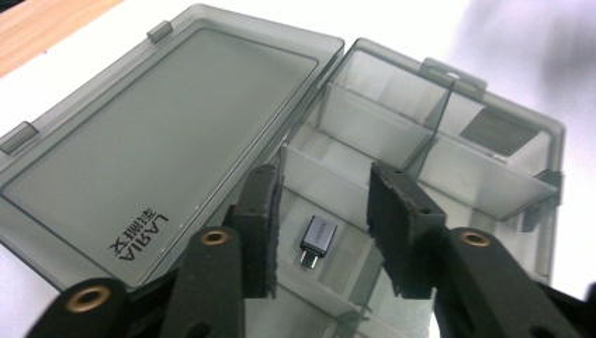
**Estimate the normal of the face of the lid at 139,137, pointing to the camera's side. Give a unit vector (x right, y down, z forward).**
[0.08, -0.49, -0.86]

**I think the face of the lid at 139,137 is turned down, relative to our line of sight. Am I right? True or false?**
false

